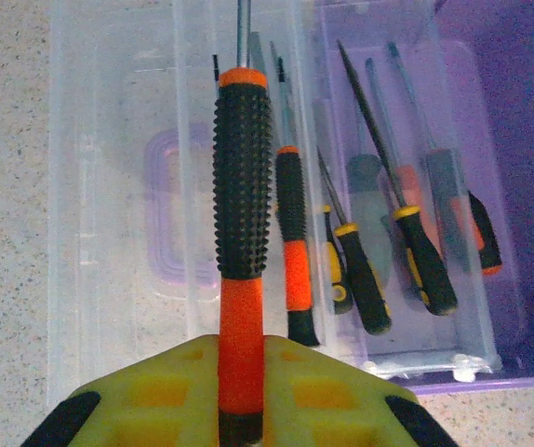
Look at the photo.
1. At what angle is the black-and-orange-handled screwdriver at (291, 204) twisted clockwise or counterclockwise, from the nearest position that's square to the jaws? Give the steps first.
Ends: upper (280, 57); lower (302, 346)
Axis, lower to upper (right, down, forward): (-0.06, -0.98, 0.21)
Fingers: (-0.06, -0.46, 0.89)
Result: Counterclockwise by 4 degrees.
